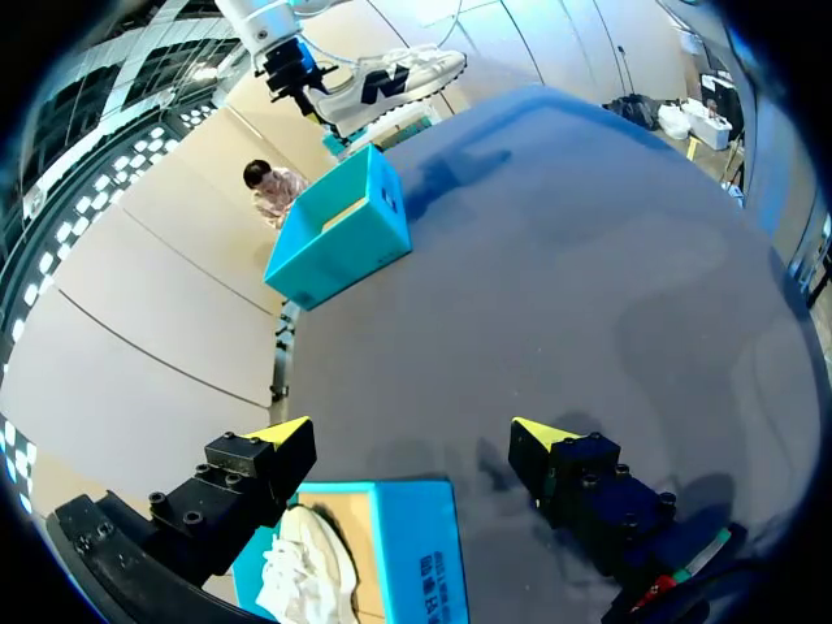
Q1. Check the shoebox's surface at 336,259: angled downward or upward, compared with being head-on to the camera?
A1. Down

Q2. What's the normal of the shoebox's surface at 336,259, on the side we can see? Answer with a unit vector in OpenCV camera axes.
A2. [0.15, 0.80, -0.58]

